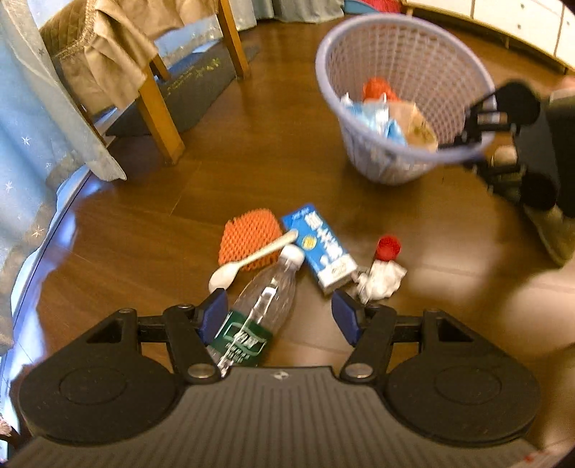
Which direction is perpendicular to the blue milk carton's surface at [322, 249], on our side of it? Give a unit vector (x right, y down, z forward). [-0.14, -0.50, -0.86]
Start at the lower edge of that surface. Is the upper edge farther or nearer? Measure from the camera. Farther.
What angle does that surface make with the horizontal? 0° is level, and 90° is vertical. 1°.
